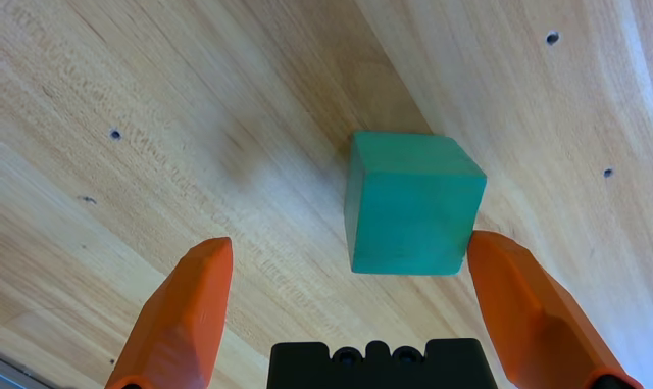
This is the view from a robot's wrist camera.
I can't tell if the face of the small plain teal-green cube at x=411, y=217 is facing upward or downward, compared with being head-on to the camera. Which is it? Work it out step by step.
Normal (right, down, forward): (0.02, 0.45, -0.89)
Result: Downward
